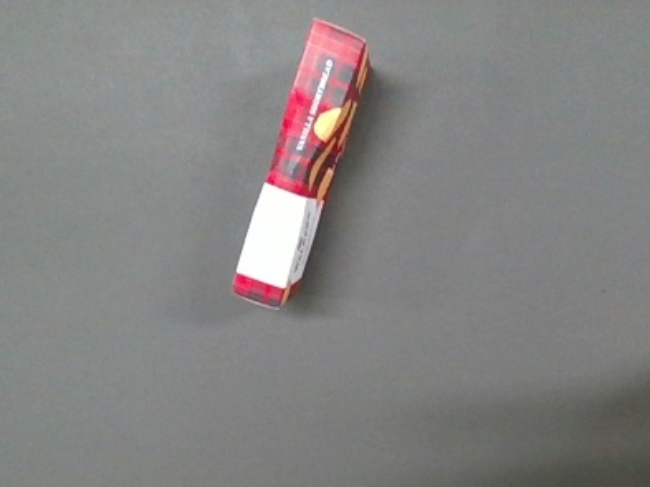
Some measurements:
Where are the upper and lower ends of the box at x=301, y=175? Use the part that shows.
x=347, y=32 and x=259, y=303
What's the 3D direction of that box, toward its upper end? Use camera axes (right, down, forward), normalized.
x=0.34, y=-0.94, z=-0.10
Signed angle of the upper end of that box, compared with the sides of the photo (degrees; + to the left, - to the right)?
-18
